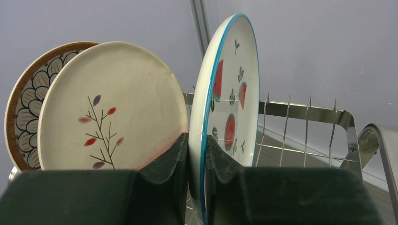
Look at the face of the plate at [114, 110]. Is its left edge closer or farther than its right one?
closer
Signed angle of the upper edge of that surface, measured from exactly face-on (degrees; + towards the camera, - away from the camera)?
2
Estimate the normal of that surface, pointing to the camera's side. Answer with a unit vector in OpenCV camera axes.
[0.86, 0.03, -0.50]
